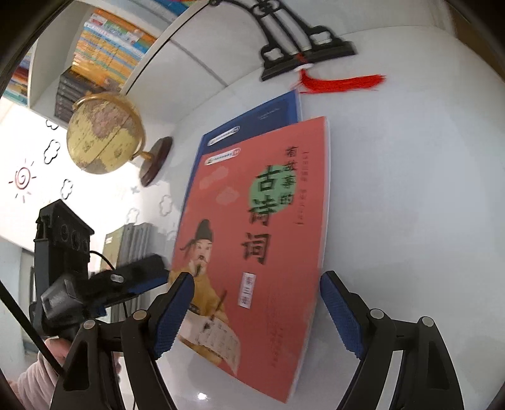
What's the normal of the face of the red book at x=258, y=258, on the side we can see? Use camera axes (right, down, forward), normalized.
x=-0.60, y=-0.36, z=-0.71

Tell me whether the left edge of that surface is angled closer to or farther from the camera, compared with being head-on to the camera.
Farther

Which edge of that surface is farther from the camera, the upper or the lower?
Upper

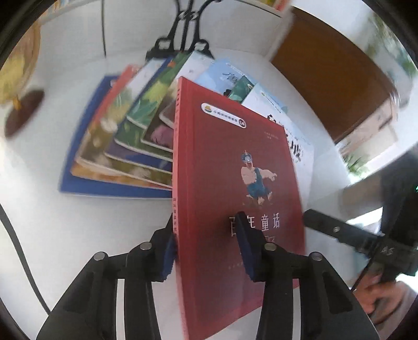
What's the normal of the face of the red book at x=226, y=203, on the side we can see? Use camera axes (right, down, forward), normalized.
x=0.52, y=-0.29, z=-0.80

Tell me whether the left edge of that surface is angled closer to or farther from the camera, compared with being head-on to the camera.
Closer

